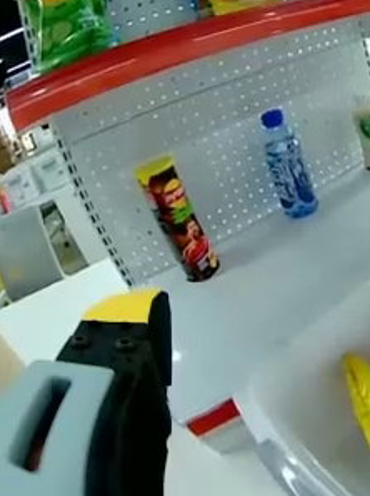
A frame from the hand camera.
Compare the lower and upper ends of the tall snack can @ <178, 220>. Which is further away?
lower
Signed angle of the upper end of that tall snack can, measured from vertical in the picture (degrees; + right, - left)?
-26
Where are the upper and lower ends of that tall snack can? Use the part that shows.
<152, 160> and <208, 278>
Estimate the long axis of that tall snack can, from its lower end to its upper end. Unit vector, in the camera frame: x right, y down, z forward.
[-0.40, -0.80, -0.45]
